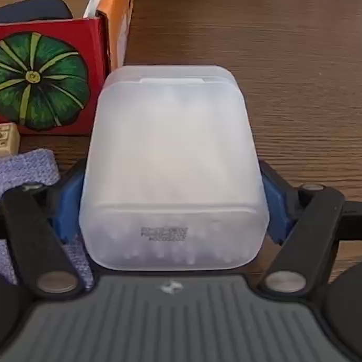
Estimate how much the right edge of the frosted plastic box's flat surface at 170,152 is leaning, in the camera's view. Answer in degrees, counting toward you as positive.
-1
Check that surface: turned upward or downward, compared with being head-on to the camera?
upward
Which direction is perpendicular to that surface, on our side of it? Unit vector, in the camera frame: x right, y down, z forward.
x=0.04, y=-0.58, z=-0.81
